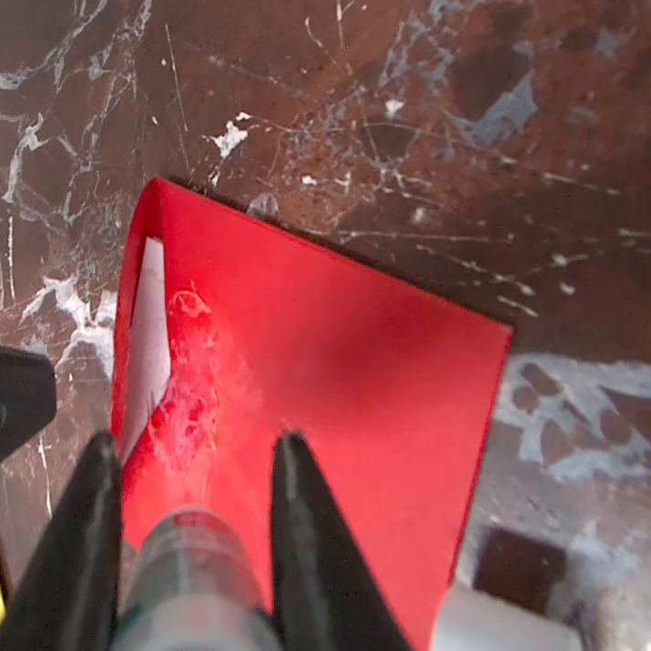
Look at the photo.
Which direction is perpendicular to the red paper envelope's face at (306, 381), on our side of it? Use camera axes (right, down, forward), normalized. x=-0.48, y=0.18, z=-0.86
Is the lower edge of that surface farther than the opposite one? Yes.
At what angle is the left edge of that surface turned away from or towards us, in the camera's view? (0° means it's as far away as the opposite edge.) 32 degrees away.
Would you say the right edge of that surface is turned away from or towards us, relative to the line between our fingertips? Towards.
